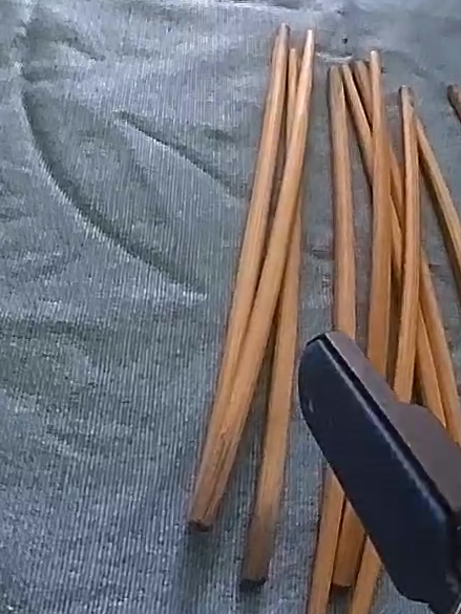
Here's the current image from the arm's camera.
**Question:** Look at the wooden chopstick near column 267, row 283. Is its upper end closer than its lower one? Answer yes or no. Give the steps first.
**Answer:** Ends: upper column 313, row 31; lower column 196, row 528
Axis, lower to upper (right, down, forward): [0.22, -0.79, 0.57]
Result: No.

